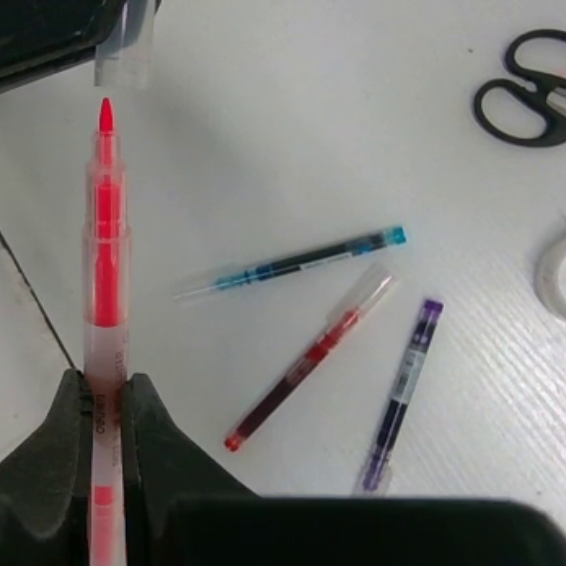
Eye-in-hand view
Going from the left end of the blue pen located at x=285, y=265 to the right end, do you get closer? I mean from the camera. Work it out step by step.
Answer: Ends: right x=405, y=234; left x=174, y=294
Axis, left to right (right, down, forward): (0.94, -0.24, -0.23)
Result: yes
